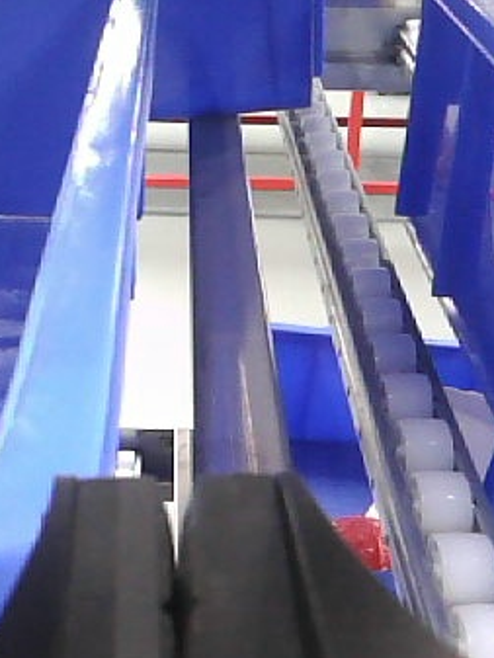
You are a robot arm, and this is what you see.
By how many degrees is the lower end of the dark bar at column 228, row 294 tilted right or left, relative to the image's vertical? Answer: Right by 4 deg.
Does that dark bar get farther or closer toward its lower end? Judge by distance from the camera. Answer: Closer.
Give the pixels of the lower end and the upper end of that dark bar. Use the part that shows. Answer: column 241, row 474 and column 215, row 115
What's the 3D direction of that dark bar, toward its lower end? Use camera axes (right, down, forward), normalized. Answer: [0.05, 0.55, -0.83]
